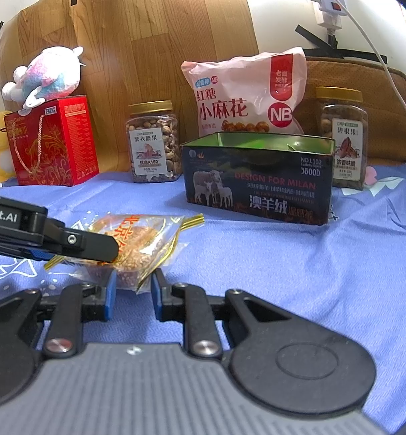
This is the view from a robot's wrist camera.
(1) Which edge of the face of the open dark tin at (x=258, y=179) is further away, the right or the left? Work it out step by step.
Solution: Normal (right, down, forward): [-0.51, 0.40, -0.76]
Result: left
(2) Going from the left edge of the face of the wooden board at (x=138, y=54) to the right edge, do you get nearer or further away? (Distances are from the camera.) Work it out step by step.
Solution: Normal (right, down, forward): [-0.20, 0.45, -0.87]
Result: nearer
